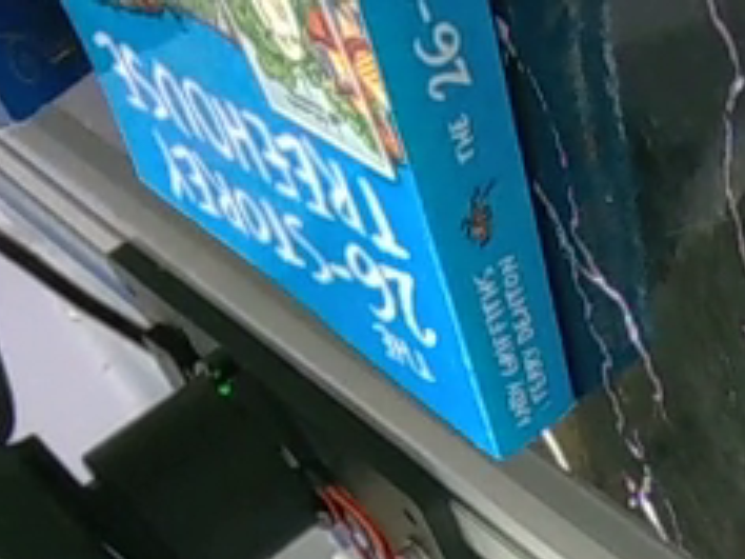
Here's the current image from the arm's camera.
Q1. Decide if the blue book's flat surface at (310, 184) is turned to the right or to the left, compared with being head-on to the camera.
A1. to the left

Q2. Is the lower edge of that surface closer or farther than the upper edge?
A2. farther

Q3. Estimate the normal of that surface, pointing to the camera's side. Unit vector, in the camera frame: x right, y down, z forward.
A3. x=-0.79, y=0.54, z=-0.31

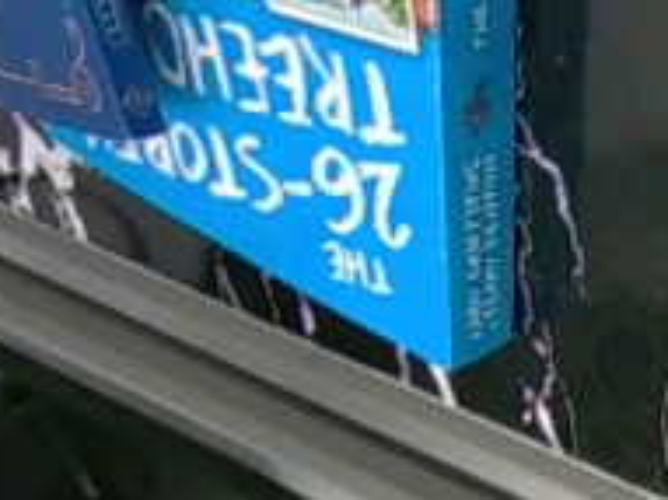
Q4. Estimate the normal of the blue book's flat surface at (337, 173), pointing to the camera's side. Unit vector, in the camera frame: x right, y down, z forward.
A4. x=-0.73, y=0.36, z=-0.59

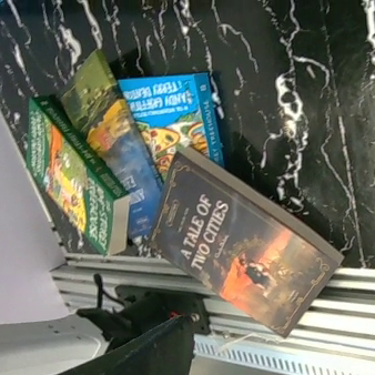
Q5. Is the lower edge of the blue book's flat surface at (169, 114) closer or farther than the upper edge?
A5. farther

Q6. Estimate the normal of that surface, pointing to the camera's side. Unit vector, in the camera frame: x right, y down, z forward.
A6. x=-0.67, y=0.33, z=-0.67

